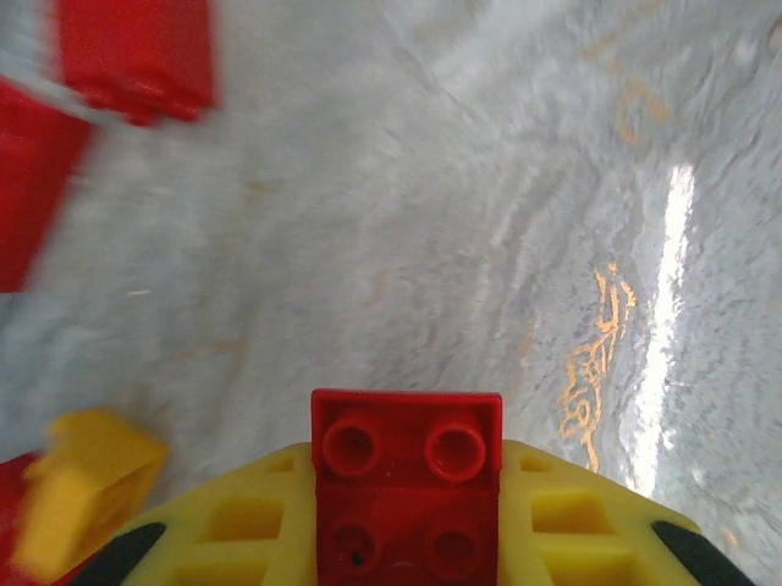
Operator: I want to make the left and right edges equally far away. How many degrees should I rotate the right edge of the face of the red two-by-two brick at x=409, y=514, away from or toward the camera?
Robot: turn it 3 degrees away from the camera
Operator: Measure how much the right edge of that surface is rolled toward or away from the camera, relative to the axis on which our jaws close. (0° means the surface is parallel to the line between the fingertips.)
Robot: 4 degrees toward the camera
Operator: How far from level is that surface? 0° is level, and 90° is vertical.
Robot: 9 degrees
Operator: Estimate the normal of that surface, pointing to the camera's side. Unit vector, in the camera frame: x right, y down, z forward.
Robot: [-0.09, -0.10, -0.99]
